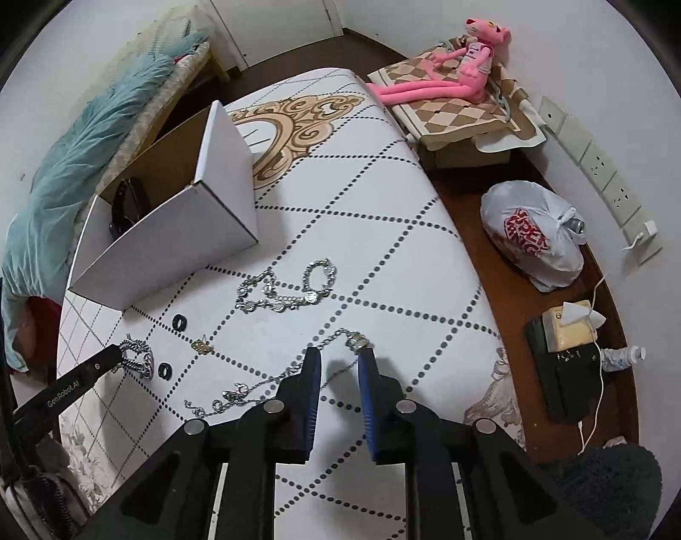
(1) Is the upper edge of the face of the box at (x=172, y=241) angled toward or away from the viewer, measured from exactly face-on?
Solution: Toward
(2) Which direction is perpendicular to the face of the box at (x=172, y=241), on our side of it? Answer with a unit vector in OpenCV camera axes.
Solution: (0.26, 0.86, -0.44)
